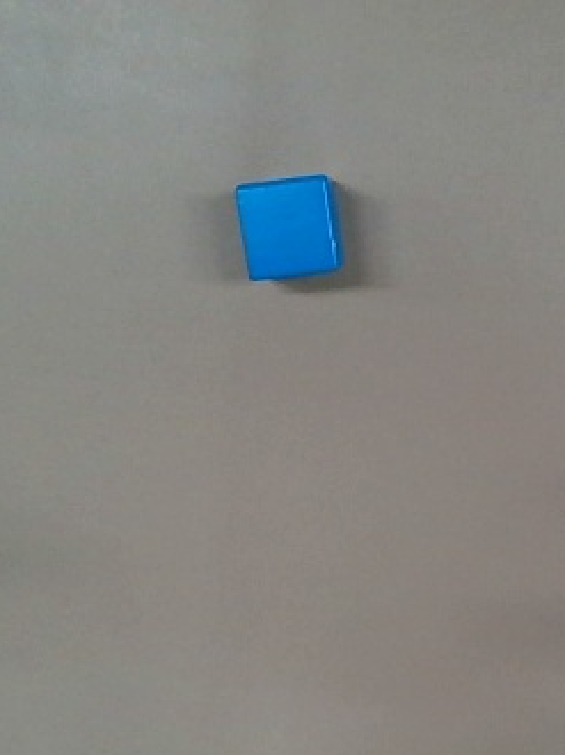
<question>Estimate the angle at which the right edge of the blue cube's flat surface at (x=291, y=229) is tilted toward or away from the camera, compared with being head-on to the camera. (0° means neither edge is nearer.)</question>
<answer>Toward the camera by 9°.</answer>
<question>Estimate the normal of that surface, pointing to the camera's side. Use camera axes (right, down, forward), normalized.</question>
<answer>x=-0.17, y=0.17, z=-0.97</answer>
